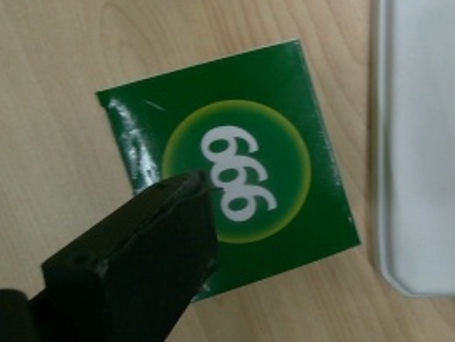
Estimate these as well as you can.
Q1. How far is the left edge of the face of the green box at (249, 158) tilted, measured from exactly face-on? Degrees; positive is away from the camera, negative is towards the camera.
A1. 8

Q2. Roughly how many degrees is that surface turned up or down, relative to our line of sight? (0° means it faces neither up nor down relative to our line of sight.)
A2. 3° down

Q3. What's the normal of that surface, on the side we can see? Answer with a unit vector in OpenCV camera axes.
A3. [-0.18, 0.09, -0.98]

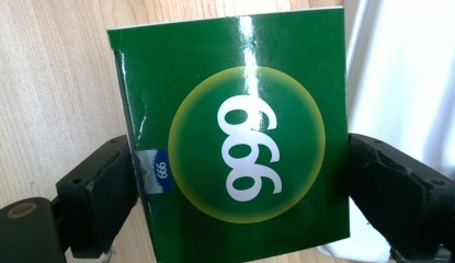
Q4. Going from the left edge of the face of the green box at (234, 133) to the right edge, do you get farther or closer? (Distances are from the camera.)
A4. farther

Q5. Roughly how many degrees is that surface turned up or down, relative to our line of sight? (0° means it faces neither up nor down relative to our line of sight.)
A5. 10° down

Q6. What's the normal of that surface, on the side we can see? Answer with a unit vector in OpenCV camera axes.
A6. [0.15, 0.17, -0.97]

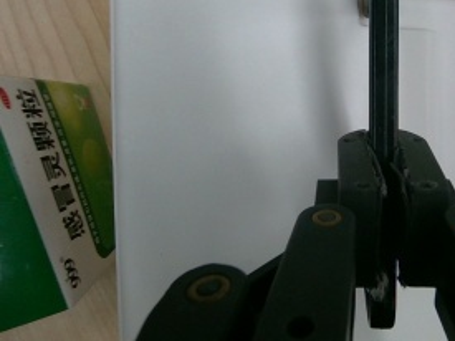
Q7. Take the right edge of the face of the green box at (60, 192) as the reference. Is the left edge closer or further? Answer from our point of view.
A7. closer

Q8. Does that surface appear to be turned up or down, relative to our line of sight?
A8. up

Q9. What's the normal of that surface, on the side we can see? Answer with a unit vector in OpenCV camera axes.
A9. [0.96, -0.24, -0.12]

